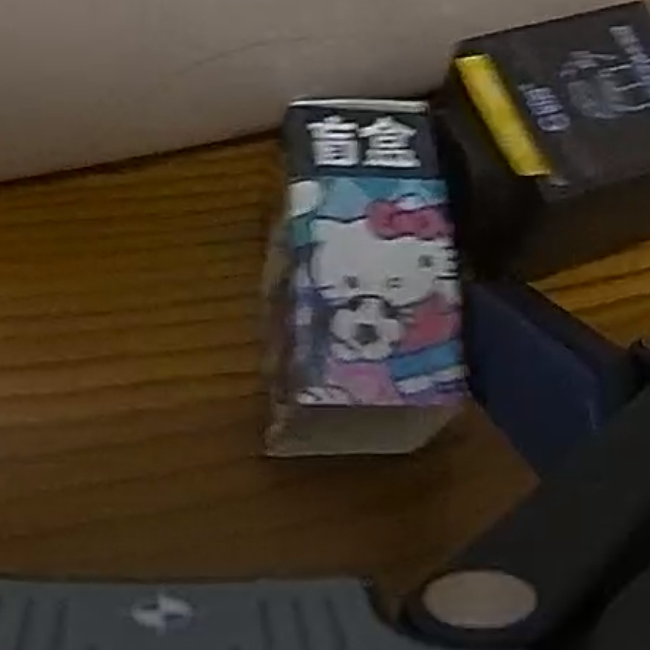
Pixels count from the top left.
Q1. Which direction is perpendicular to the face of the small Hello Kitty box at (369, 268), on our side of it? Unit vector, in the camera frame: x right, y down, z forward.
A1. [0.16, -0.43, -0.89]

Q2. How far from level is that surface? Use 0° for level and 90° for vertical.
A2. 2 degrees.

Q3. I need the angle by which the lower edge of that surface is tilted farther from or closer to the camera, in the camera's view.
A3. 29 degrees closer to the camera.

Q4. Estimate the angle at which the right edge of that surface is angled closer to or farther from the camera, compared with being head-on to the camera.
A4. 12 degrees farther from the camera.

